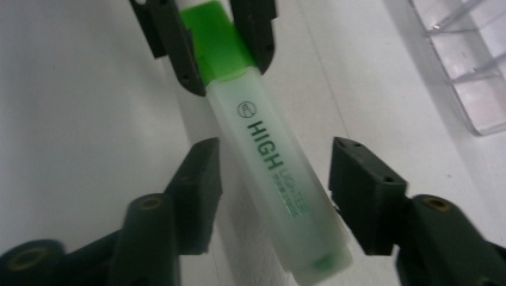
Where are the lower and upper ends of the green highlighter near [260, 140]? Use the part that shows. [327, 277] and [195, 5]
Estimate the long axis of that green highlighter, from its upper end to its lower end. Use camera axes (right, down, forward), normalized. [0.41, 0.87, -0.27]
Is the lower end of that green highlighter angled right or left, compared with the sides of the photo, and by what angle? 26 degrees right
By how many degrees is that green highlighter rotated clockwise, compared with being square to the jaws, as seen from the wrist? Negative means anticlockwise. -29
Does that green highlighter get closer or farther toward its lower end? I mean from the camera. closer
